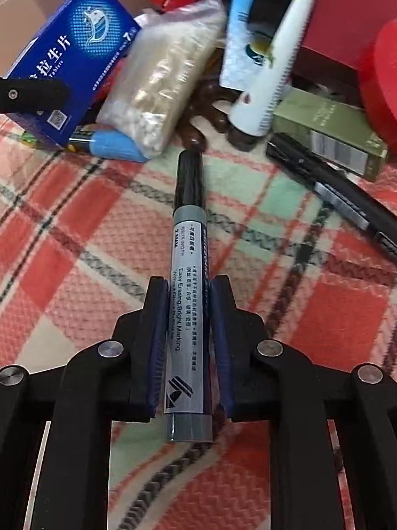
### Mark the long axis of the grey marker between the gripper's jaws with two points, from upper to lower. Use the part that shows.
(190, 149) and (190, 442)

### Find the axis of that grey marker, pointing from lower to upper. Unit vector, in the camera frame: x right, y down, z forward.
[-0.02, -0.84, 0.54]

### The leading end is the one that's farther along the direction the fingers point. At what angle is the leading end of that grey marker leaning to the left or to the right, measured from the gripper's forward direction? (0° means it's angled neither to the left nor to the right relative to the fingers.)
0°

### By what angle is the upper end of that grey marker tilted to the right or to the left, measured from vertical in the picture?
0°

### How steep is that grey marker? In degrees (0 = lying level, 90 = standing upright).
7°

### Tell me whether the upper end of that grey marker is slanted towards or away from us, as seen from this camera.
Away from us

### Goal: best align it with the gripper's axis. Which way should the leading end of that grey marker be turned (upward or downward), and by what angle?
Turn it 31° downward

